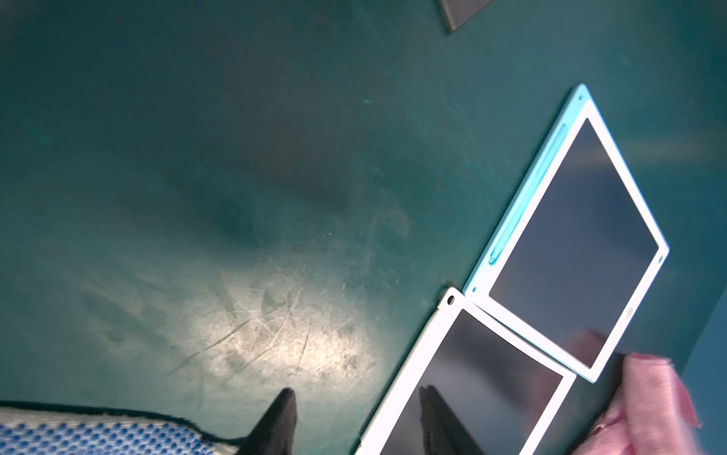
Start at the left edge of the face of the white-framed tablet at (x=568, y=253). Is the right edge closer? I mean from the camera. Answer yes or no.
No.

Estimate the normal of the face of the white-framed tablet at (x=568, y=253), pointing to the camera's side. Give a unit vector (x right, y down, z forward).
x=0.37, y=0.22, z=-0.90

